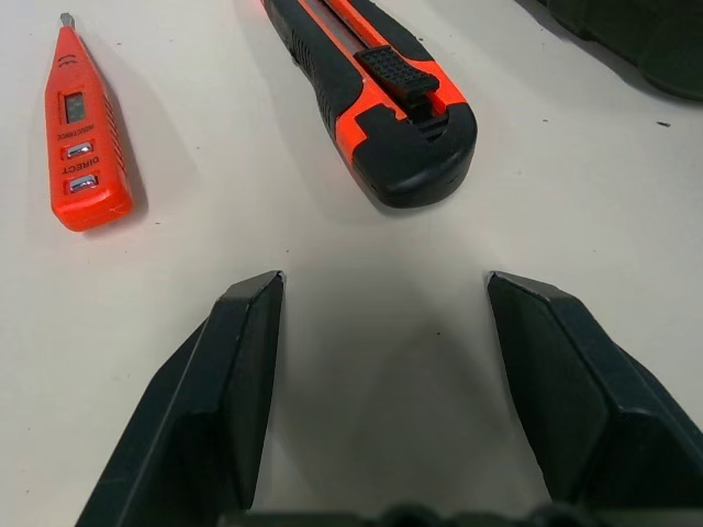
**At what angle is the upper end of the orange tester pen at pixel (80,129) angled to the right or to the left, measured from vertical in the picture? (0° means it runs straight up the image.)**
left by 7°

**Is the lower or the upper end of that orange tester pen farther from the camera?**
upper

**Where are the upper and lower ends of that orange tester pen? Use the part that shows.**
(67,13) and (92,230)

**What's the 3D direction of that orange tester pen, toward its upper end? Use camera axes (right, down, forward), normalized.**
[-0.40, -0.74, 0.53]

